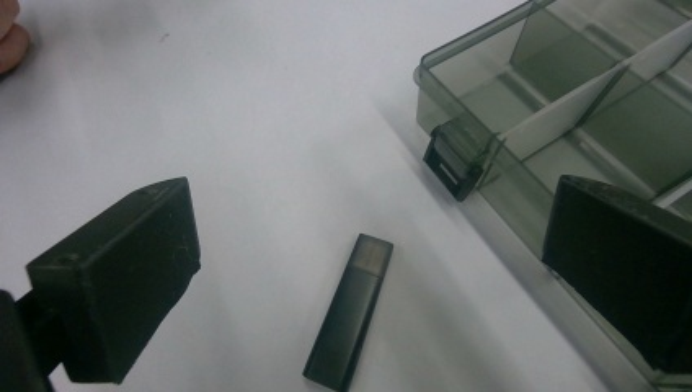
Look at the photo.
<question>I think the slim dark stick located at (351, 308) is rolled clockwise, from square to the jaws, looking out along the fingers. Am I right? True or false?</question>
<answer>true</answer>
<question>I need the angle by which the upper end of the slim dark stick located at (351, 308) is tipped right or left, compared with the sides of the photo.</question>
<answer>right by 18°</answer>
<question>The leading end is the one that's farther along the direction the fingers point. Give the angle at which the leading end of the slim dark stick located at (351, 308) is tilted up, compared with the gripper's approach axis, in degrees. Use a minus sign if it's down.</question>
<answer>48</answer>
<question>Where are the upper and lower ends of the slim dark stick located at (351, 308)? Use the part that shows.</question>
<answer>(375, 237) and (325, 386)</answer>
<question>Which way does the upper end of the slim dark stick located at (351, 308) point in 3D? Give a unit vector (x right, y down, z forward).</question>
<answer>[0.33, -0.86, 0.39]</answer>
